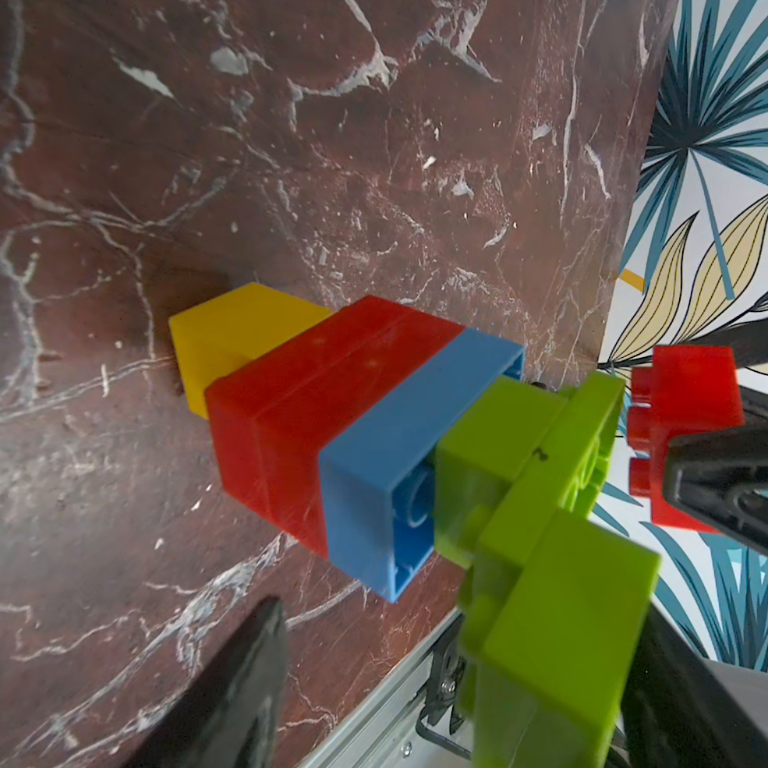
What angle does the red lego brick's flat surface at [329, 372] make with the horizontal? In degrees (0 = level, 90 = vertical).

88°

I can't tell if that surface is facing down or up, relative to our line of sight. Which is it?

up

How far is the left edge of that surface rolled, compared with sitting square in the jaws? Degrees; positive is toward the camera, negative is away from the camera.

-1

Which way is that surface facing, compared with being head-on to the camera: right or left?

left

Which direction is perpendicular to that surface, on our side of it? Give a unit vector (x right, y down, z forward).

[-0.09, -0.78, -0.62]

